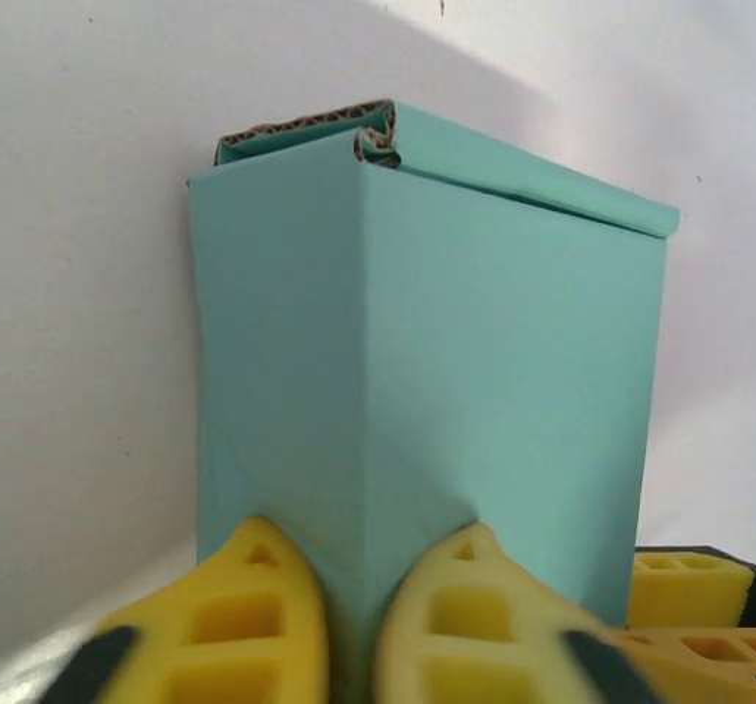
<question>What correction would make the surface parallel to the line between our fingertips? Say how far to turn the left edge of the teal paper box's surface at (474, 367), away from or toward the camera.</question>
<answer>turn it away from the camera by 45 degrees</answer>
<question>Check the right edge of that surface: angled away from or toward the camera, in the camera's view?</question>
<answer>away</answer>
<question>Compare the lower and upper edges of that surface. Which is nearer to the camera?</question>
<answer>upper</answer>
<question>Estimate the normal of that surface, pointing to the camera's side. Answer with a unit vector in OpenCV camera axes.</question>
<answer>x=0.74, y=0.11, z=-0.67</answer>
